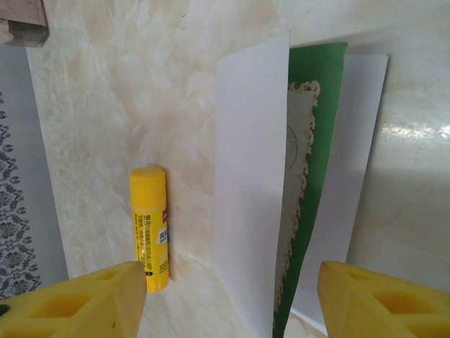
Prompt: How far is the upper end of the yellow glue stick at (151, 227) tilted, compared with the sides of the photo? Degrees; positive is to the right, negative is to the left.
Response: -5

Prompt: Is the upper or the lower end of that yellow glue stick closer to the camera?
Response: upper

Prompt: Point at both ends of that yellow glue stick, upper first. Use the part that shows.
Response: (146, 167) and (157, 291)

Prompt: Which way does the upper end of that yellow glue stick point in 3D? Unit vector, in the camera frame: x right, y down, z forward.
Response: (-0.01, -0.96, -0.26)

